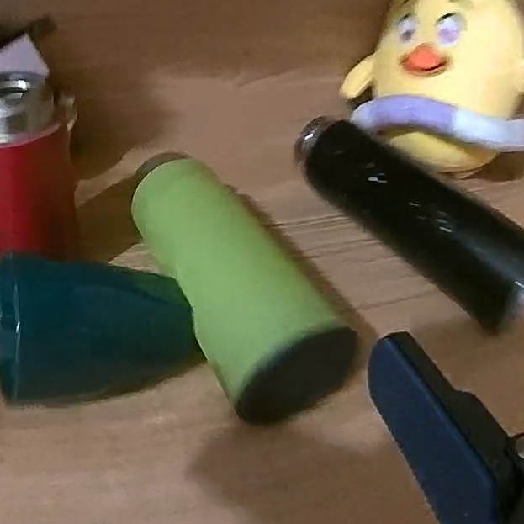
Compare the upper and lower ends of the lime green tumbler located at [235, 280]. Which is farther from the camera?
upper

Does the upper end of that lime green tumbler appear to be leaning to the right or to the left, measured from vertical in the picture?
left

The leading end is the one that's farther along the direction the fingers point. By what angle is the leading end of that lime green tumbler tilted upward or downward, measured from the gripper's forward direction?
up by 18°

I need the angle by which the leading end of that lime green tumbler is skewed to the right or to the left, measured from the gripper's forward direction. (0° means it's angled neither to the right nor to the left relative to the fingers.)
left by 19°

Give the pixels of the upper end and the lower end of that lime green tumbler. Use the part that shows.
[154, 159] and [316, 401]

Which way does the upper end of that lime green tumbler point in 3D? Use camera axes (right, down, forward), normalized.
(-0.47, -0.62, 0.63)

